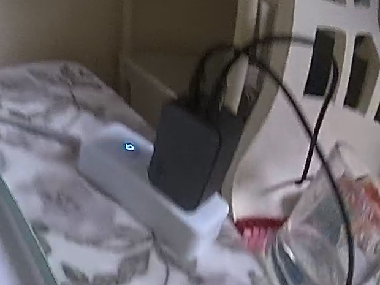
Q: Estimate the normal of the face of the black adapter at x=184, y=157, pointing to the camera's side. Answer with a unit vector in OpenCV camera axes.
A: (-0.48, 0.36, -0.80)
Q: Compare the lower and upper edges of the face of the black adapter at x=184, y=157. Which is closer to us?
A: upper
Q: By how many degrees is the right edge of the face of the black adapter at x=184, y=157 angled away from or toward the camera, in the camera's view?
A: 33° toward
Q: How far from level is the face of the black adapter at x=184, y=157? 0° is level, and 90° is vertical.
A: 86°
